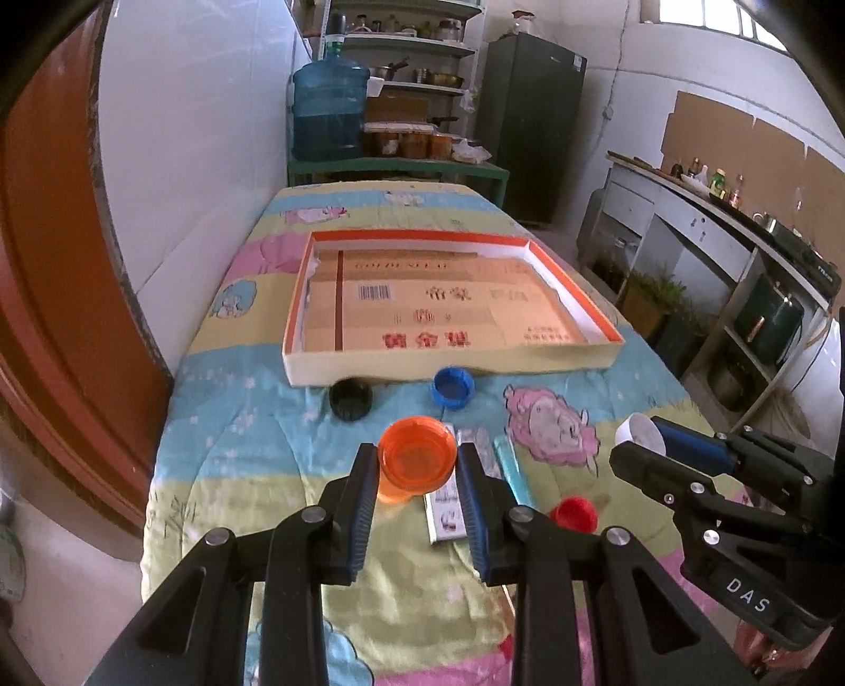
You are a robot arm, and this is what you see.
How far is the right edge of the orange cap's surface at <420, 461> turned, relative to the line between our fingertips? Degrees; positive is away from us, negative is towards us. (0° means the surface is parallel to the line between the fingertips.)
0
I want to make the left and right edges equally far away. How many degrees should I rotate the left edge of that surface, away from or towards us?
turn it 1 deg away from us
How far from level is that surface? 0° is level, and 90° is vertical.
32 deg
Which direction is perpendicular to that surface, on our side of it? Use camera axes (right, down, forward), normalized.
(0.02, -0.30, -0.95)
